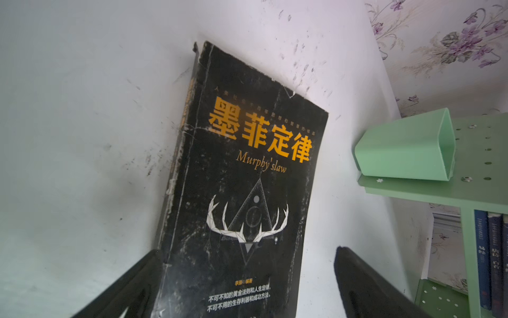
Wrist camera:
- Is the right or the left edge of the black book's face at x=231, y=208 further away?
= Right
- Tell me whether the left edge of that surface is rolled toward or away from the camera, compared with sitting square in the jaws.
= Toward
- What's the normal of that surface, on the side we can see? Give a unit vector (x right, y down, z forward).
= x=0.58, y=-0.01, z=-0.81
